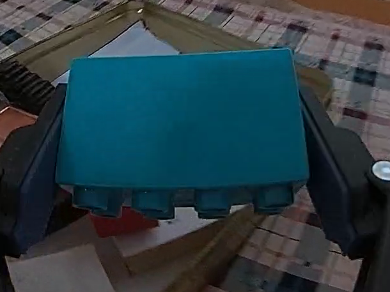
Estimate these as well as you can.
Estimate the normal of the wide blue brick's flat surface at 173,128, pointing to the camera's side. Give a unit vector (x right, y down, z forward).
x=-0.05, y=-0.31, z=-0.95
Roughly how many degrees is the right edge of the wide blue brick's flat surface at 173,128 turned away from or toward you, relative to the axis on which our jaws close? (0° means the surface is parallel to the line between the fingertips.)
Toward by 5 degrees.
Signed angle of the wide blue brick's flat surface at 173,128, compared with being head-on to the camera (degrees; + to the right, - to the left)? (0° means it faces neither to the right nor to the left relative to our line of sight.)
-6
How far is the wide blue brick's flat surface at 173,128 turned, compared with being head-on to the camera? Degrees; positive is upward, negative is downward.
21
